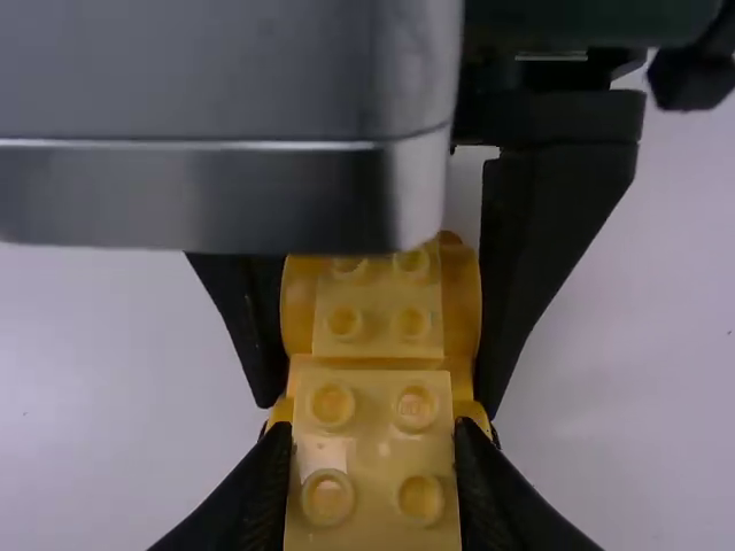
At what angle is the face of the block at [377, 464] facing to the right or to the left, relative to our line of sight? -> left by 2 deg
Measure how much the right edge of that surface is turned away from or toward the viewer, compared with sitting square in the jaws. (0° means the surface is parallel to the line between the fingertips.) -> toward by 2 deg
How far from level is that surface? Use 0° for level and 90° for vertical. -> 2 deg
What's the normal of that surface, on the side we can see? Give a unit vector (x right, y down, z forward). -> (-0.05, -0.47, -0.88)
